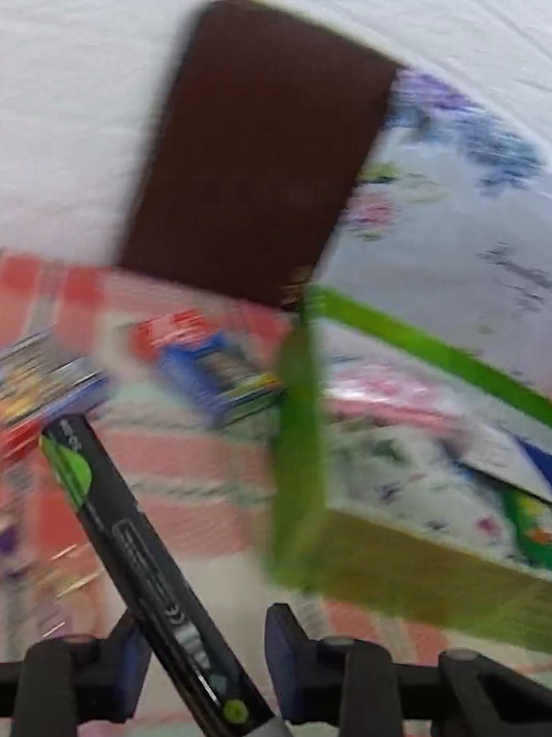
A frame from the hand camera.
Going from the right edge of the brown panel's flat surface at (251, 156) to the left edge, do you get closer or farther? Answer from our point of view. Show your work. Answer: Normal (right, down, forward): x=0.18, y=0.57, z=-0.80
Result: closer
